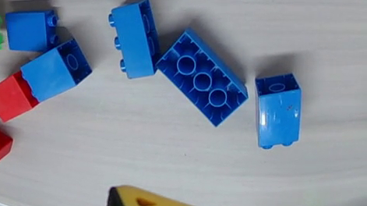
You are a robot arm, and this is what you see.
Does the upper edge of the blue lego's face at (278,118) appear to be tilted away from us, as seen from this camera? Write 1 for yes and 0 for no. 0
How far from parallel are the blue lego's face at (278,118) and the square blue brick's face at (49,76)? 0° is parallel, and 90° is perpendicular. 2°.
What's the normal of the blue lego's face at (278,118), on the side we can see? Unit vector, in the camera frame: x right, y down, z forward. [-0.10, 0.39, -0.92]
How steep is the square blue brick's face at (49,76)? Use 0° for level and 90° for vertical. 1°.
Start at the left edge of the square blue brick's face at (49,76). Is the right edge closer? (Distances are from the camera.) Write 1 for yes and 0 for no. 1
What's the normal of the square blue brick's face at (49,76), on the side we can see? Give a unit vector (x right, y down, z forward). [-0.13, 0.39, -0.91]
